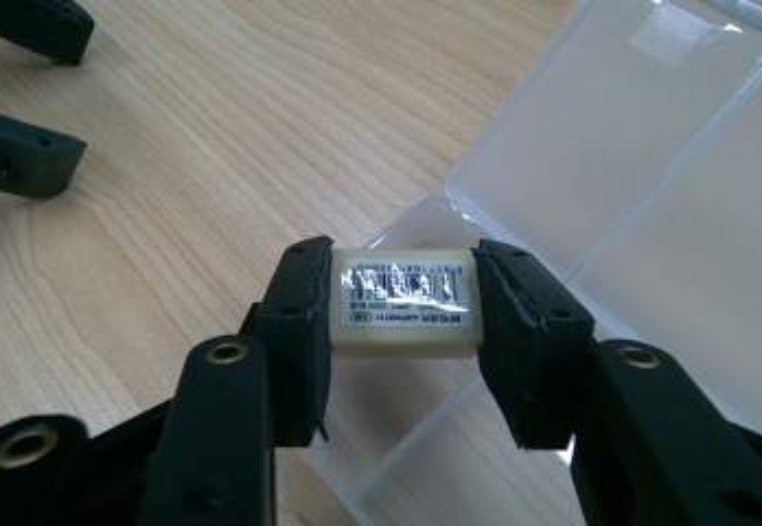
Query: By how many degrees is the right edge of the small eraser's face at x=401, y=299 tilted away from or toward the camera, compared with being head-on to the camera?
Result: Away by 4°.
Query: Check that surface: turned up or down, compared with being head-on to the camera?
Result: Up.
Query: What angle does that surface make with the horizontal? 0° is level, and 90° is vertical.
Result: 1°.
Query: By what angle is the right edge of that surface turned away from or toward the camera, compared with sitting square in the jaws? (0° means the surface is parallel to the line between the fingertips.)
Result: 0°.
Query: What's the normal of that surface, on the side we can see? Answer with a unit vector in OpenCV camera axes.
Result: x=0.03, y=-0.50, z=-0.86
